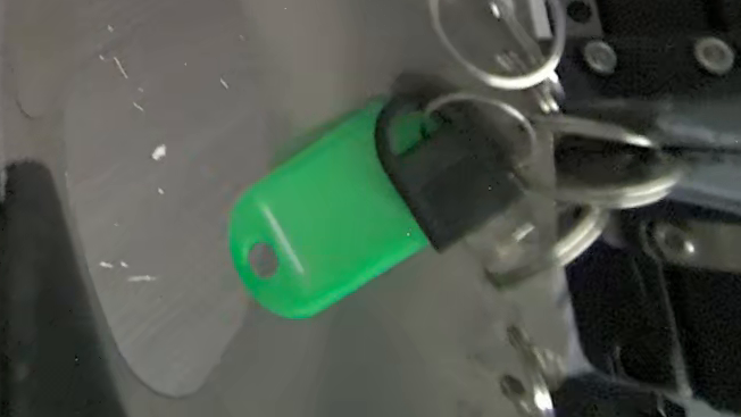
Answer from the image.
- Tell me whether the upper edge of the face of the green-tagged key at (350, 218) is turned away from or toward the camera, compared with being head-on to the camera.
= toward
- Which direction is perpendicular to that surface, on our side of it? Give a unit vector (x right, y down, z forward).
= (-0.11, 0.30, -0.95)
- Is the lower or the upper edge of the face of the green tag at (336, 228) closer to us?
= upper
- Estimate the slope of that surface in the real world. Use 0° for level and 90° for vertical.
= 61°
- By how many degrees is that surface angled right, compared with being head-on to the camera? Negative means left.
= -9
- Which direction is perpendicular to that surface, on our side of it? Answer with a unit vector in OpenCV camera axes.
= (-0.11, 0.29, -0.95)
